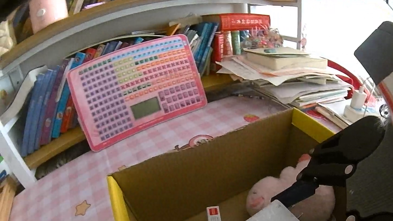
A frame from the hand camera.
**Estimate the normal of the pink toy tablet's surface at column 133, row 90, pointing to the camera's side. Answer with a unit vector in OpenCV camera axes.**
[0.37, -0.07, -0.93]

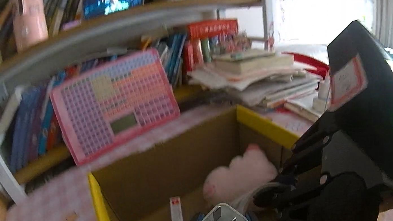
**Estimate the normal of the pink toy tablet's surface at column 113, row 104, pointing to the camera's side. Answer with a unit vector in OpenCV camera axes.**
[0.44, -0.13, -0.89]

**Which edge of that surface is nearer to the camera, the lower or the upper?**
The lower edge

